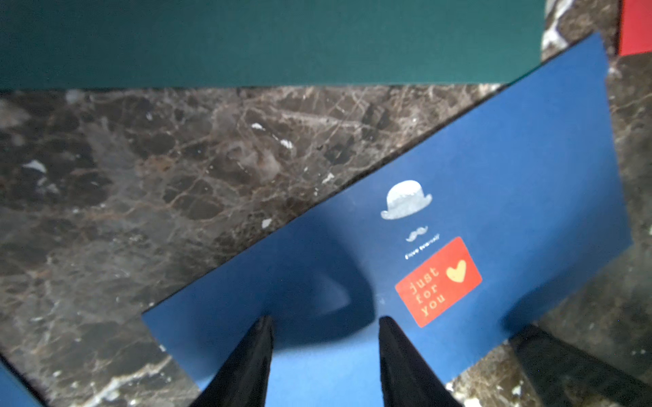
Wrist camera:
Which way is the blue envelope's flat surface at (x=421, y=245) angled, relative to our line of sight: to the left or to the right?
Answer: to the right
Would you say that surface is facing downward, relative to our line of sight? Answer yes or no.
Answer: yes
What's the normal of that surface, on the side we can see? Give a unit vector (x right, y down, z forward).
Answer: [0.18, 0.18, -0.97]
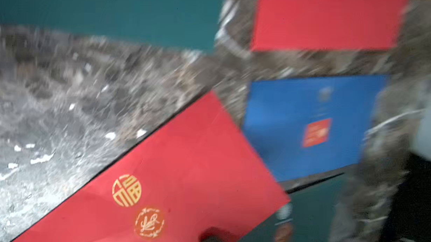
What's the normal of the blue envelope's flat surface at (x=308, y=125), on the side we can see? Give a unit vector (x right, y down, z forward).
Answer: [0.69, 0.21, -0.69]
